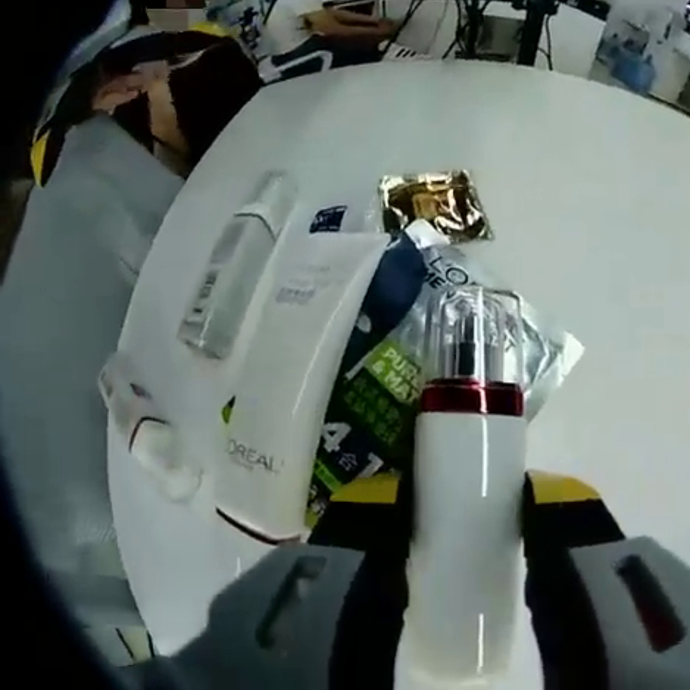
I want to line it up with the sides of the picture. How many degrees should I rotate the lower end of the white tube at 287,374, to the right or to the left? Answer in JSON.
{"turn": "right", "degrees": 17}
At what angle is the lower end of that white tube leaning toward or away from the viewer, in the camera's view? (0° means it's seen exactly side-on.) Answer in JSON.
{"direction": "toward", "degrees": 19}
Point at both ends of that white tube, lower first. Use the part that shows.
255,538 and 350,218
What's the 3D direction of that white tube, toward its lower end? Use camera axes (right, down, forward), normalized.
(-0.27, 0.89, -0.38)
